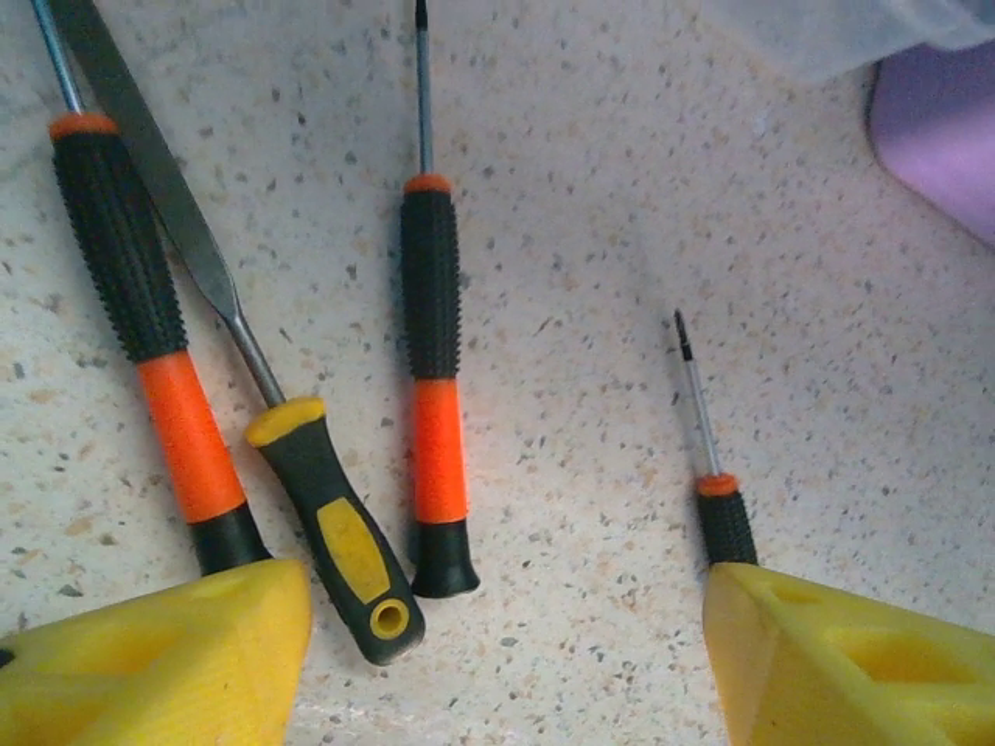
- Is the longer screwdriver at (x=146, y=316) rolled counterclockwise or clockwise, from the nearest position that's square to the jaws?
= Counterclockwise.
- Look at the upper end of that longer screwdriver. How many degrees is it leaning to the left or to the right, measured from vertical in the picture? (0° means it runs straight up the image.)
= 20° to the left.
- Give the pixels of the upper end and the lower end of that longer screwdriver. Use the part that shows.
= (x=31, y=0) and (x=238, y=570)
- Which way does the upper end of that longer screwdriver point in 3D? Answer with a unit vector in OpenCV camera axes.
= x=-0.29, y=-0.95, z=-0.10
